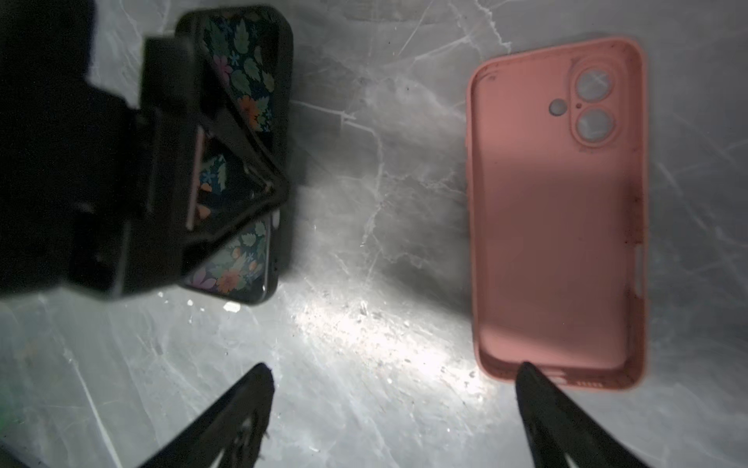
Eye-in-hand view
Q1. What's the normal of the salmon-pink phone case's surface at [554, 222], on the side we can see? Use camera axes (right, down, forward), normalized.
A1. [-0.29, 0.06, -0.96]

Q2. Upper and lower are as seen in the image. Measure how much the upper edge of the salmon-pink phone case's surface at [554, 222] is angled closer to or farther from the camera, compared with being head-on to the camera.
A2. Closer by 1°

